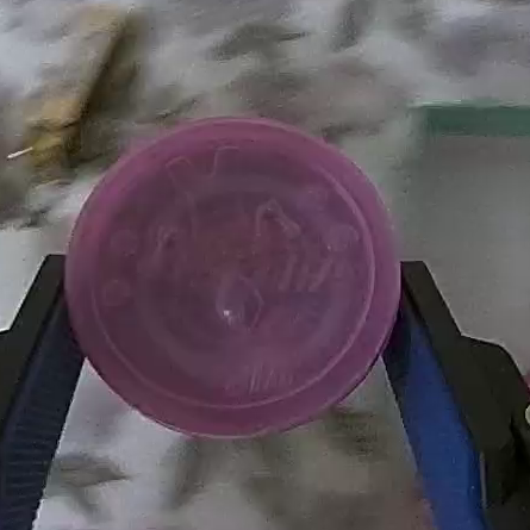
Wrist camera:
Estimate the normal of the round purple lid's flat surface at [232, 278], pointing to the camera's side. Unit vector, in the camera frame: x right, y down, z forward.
x=-0.03, y=-0.16, z=-0.99

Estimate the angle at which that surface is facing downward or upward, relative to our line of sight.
8 degrees up

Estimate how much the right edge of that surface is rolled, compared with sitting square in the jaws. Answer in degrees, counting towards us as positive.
5

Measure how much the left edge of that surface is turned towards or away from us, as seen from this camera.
4 degrees away

